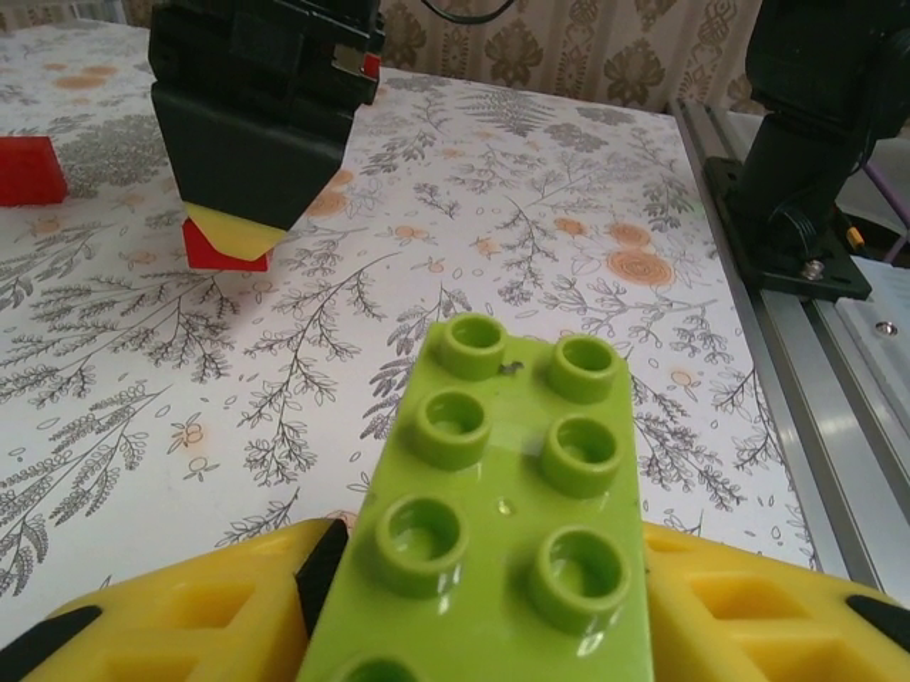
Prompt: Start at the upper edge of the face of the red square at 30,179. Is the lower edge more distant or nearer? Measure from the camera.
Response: More distant.

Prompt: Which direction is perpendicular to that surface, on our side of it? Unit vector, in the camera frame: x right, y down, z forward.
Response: (0.40, 0.58, -0.71)

